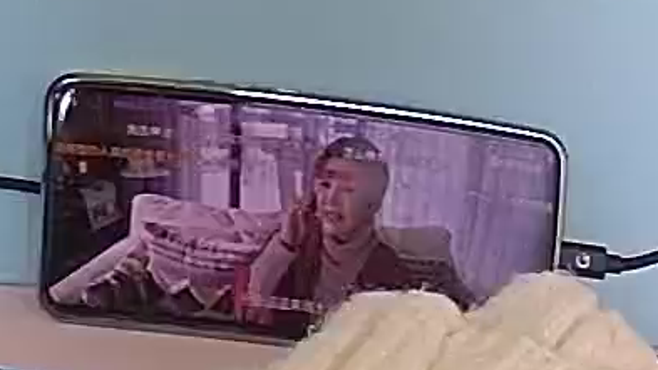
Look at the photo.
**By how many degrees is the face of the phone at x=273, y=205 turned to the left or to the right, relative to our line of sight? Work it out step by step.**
Normal (right, down, forward): (0.14, 0.02, -0.99)
Result: 5 degrees right

